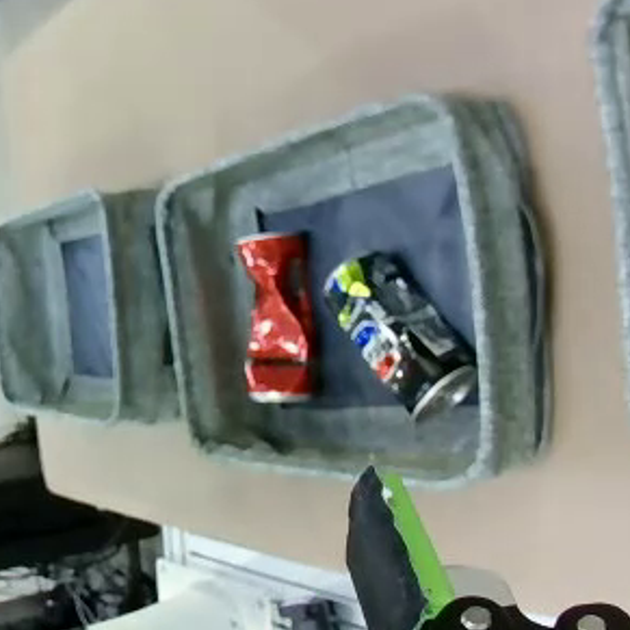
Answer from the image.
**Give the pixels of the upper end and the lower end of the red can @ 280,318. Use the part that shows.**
279,233 and 280,403

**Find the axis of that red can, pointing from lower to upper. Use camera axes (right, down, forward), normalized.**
(0.00, -1.00, -0.03)

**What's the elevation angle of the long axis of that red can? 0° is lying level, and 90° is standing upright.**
3°

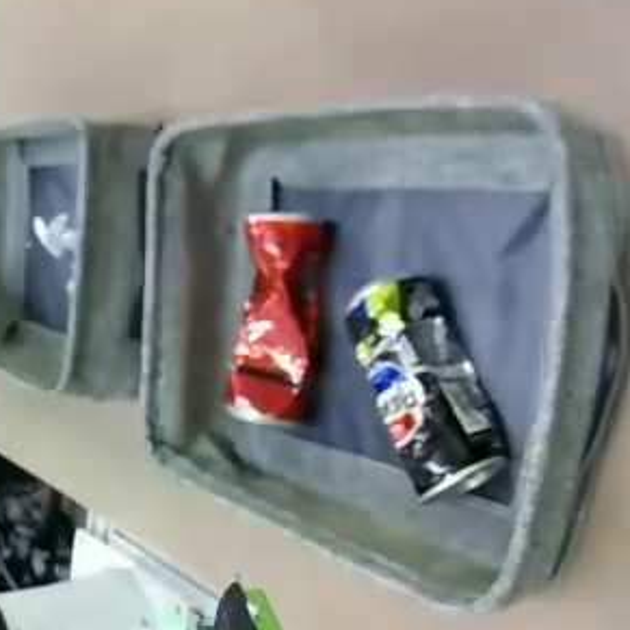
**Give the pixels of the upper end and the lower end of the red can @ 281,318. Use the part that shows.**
290,213 and 269,423

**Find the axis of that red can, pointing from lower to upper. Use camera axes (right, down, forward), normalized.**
(0.12, -0.99, -0.08)

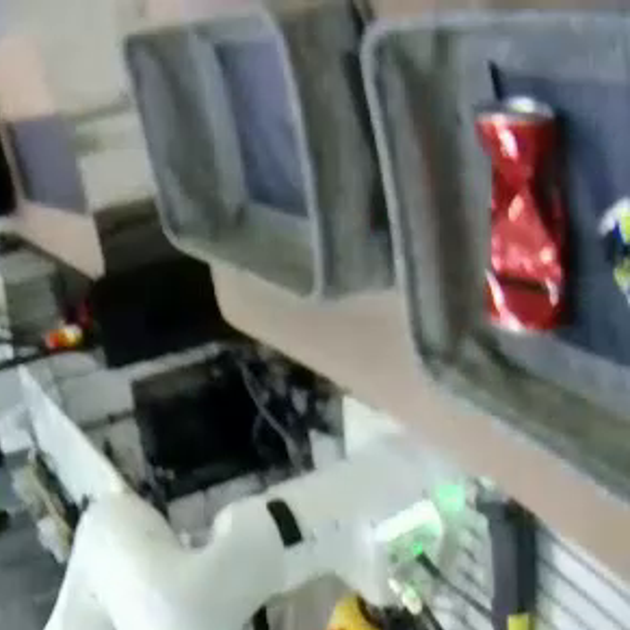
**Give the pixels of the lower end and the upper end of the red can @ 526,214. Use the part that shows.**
525,332 and 517,96

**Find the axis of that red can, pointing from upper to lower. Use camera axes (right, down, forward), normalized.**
(0.05, 0.93, 0.37)

